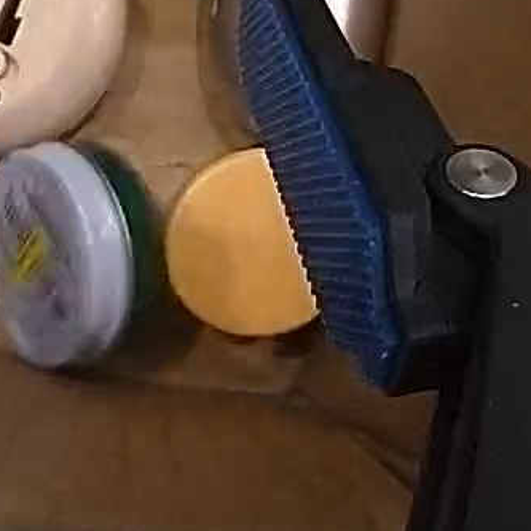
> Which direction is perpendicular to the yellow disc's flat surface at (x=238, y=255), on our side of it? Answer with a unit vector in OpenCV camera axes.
[0.15, 0.04, -0.99]
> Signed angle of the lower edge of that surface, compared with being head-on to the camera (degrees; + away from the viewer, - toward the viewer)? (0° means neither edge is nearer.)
2
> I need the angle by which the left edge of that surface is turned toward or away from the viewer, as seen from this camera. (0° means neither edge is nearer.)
toward by 7 degrees
